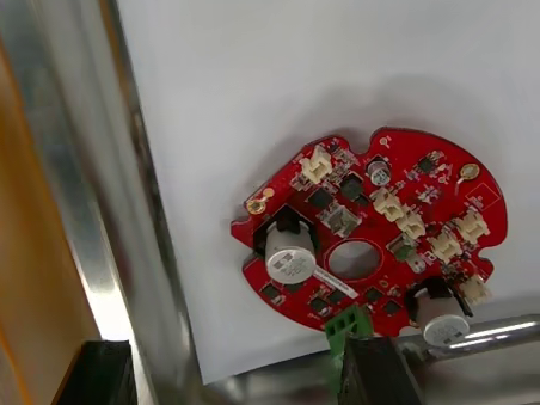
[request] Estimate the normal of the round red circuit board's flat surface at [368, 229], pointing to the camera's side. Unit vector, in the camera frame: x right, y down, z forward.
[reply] (0.04, 0.59, -0.81)
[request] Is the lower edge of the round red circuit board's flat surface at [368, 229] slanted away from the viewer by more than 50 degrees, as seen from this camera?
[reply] no
